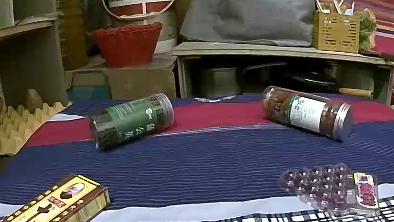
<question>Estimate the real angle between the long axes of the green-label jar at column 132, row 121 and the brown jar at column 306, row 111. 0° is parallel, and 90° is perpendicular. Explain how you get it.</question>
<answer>Ends: right column 172, row 105; left column 92, row 137
Axis, left to right (right, down, forward): x=0.77, y=-0.31, z=0.56
Other ends: right column 351, row 124; left column 261, row 99
Other axis, left to right: x=0.66, y=0.21, z=-0.72
Result: 87°</answer>
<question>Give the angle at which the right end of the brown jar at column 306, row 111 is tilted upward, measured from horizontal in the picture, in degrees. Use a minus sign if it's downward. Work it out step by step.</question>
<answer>Ends: right column 351, row 124; left column 261, row 99
Result: -15</answer>
